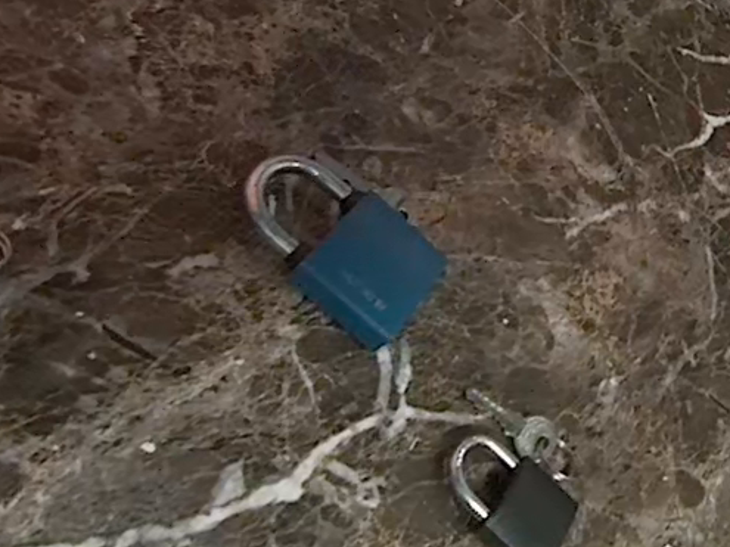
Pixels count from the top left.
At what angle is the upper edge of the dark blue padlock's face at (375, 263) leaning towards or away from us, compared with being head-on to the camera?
27 degrees away
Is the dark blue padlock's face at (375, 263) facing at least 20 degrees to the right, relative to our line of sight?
Yes
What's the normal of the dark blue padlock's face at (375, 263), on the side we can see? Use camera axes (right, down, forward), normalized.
[0.45, -0.40, -0.80]
